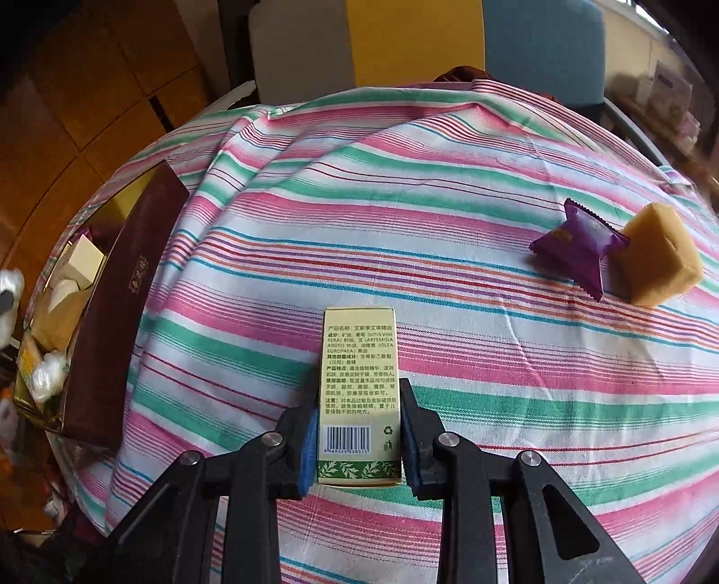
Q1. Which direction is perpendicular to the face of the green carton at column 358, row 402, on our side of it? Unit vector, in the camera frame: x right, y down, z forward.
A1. x=-0.05, y=-0.57, z=-0.82

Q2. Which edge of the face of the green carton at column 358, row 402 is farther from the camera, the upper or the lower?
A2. upper

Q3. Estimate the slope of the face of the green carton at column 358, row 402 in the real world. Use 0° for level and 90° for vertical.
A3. 5°

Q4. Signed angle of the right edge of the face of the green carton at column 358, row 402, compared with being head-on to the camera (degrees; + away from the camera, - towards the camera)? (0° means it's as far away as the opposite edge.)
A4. -3

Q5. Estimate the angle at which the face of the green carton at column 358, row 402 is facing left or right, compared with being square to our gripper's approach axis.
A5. left by 5°

